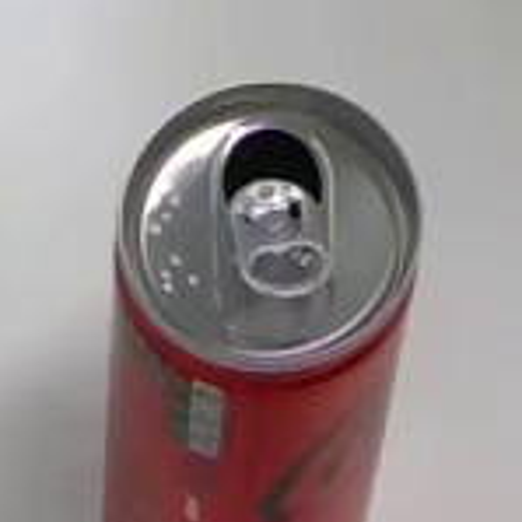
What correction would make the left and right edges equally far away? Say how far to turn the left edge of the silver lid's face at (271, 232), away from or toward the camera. turn it away from the camera by 5 degrees
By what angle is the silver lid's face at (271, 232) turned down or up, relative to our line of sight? up by 34 degrees
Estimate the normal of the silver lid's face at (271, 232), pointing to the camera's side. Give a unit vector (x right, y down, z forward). x=0.07, y=-0.54, z=-0.84
